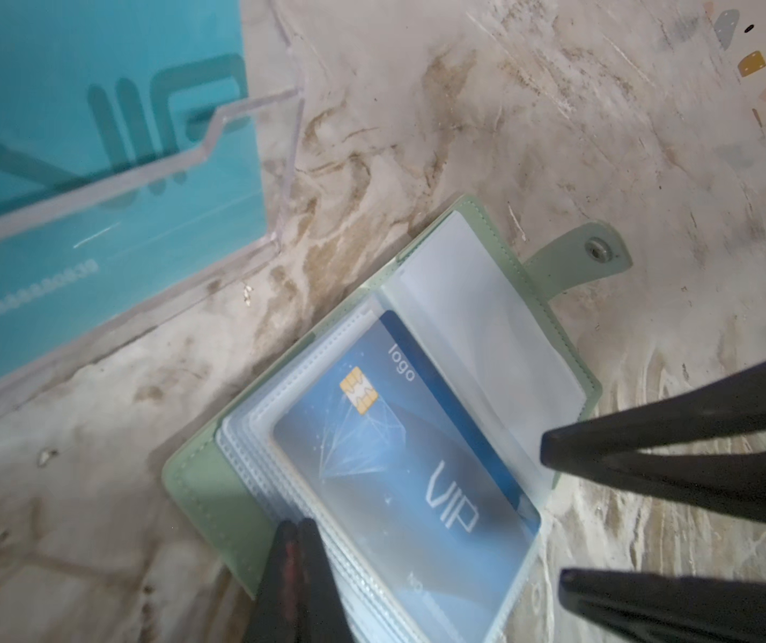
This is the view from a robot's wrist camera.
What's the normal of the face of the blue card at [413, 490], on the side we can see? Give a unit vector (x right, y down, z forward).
[0.56, -0.27, -0.78]
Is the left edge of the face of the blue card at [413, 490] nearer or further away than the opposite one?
Nearer
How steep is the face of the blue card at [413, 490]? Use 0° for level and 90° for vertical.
2°
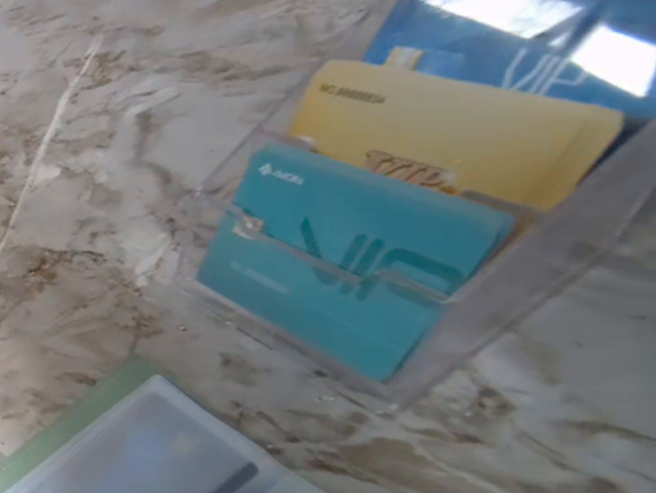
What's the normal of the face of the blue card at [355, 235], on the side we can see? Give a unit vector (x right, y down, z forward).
[-0.46, -0.03, -0.89]
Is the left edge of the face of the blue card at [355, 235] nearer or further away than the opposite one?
Further away
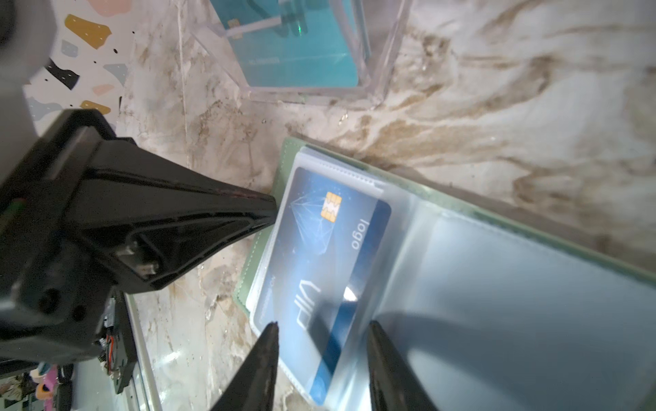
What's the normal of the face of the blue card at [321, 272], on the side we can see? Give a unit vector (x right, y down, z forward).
[-0.60, -0.06, -0.79]
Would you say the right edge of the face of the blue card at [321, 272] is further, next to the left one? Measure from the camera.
No
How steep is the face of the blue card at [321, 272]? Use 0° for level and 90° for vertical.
1°
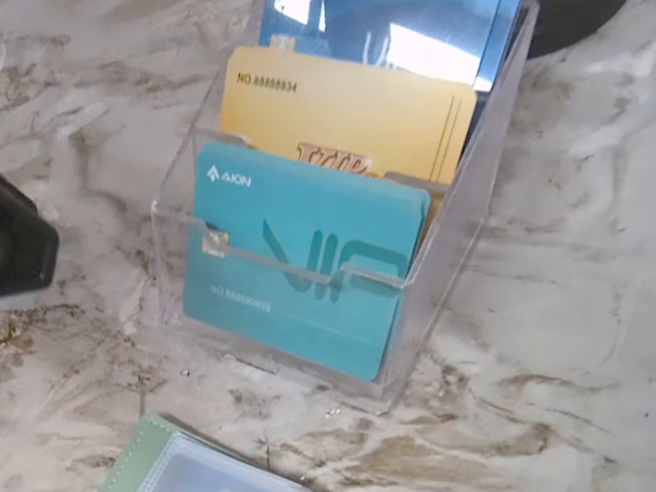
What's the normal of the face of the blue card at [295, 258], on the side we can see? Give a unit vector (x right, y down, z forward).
[-0.38, 0.04, -0.92]
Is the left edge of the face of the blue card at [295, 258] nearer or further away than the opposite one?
Further away
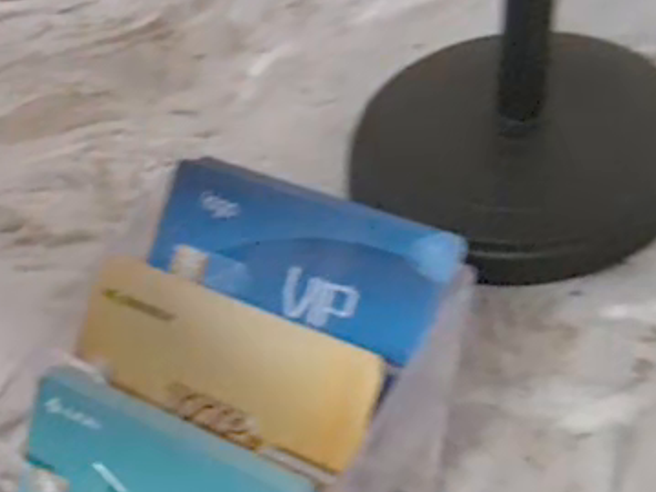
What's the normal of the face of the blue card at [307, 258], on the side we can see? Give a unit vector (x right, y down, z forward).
[-0.42, -0.15, -0.89]
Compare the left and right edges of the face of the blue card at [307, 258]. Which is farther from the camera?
Left
